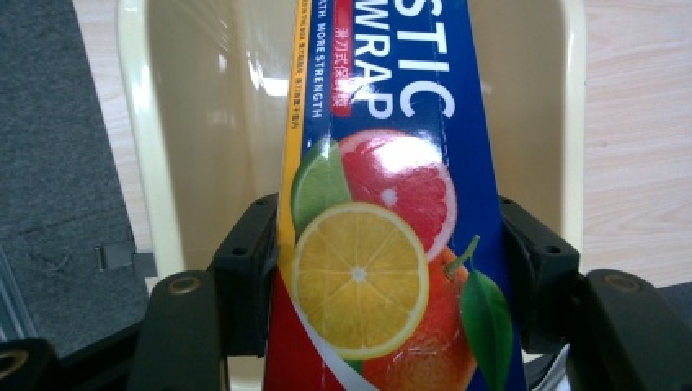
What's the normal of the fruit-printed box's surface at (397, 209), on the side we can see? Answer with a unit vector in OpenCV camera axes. (0.02, -0.31, -0.95)
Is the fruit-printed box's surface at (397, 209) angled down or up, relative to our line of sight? Up
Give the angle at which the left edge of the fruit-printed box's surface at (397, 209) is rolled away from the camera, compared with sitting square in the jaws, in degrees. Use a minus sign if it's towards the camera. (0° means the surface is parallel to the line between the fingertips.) -1
